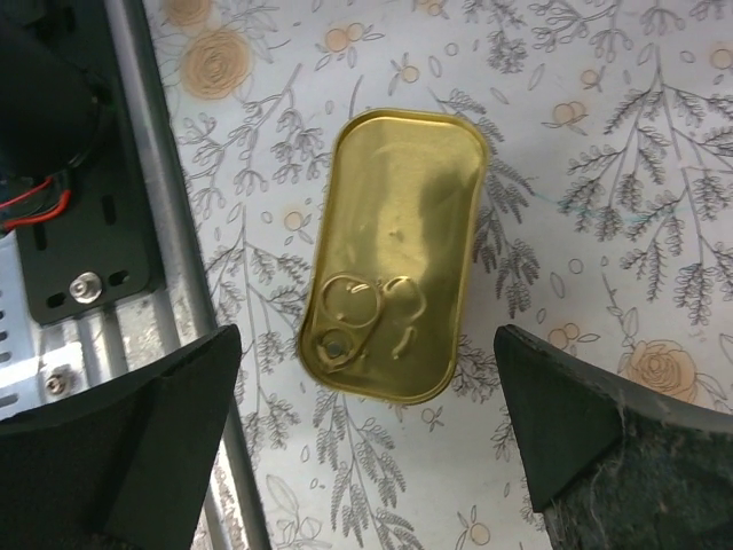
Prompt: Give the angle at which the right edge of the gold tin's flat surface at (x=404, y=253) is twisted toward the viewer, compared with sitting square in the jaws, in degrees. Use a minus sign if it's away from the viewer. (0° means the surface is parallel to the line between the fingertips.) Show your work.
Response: Normal (right, down, forward): [-0.18, -0.11, -0.98]
Line between the fingertips: [1.00, 0.00, -0.02]
Result: 9

